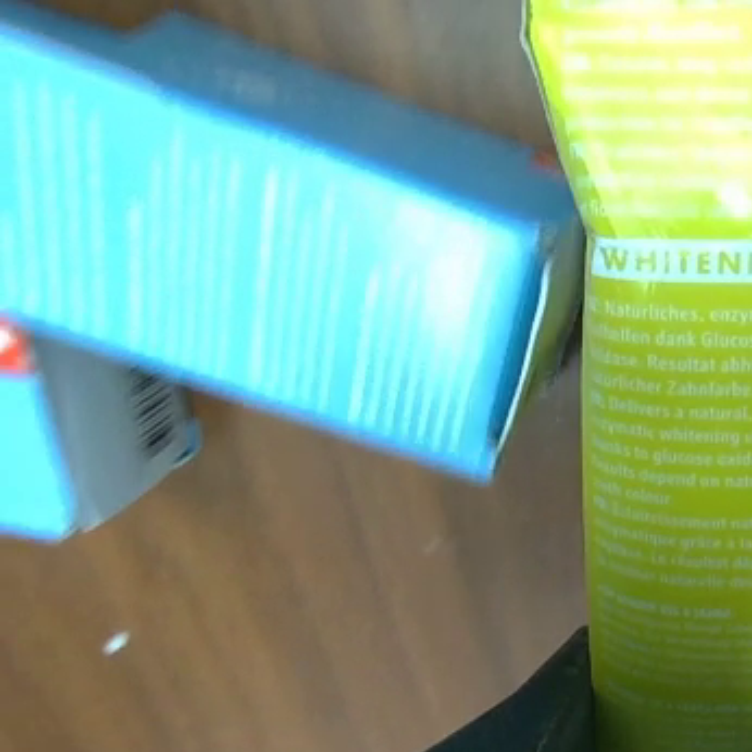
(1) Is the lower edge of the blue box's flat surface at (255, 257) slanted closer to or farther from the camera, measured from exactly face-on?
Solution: farther
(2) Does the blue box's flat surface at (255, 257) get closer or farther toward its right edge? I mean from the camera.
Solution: closer
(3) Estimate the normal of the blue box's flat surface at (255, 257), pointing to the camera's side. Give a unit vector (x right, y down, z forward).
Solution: (-0.38, 0.37, -0.85)
